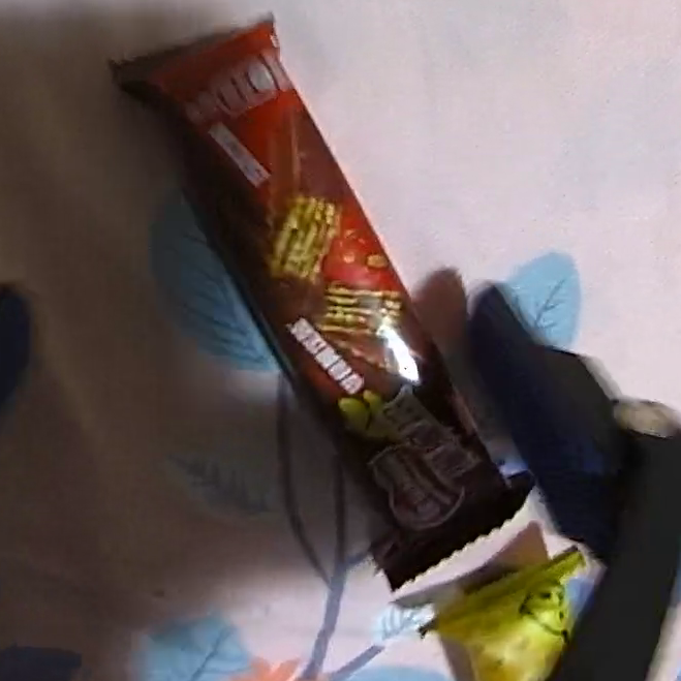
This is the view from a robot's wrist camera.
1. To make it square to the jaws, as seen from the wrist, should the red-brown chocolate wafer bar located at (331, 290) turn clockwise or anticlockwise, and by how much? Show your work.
Ends: upper (191, 24); lower (469, 552)
Axis, lower to upper (right, down, forward): (-0.46, -0.87, -0.17)
Fingers: (-0.15, -0.58, 0.80)
Result: Turn it 31 degrees clockwise
